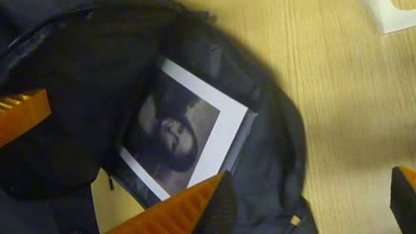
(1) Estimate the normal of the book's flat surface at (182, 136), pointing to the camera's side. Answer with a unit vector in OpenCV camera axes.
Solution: x=-0.67, y=-0.05, z=-0.74
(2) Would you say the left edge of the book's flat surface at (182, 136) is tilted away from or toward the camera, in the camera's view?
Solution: away
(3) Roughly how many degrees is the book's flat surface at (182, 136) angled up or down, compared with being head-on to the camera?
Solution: 0 deg
